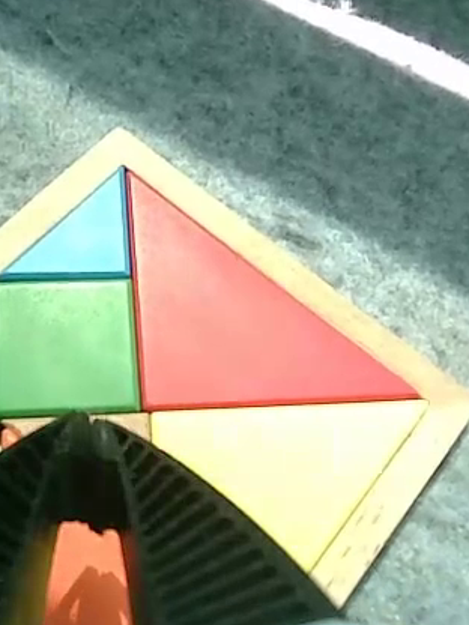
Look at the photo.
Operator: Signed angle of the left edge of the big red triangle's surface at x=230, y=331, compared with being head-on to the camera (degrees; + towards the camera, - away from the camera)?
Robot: 13
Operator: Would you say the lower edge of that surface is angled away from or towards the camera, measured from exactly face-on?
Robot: Towards.
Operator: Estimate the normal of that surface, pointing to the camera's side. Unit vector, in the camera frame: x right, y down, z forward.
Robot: (0.21, -0.40, -0.89)
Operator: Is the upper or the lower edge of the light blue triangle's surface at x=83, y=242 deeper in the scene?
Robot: Upper.
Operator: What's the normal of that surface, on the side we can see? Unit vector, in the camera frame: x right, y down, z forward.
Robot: (0.18, -0.41, -0.89)
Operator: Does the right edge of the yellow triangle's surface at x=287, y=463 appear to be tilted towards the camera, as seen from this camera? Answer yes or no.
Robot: No.
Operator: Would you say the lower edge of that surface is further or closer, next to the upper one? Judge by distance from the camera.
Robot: Closer.
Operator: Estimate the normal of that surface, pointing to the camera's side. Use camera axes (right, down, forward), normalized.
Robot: (0.20, -0.38, -0.90)
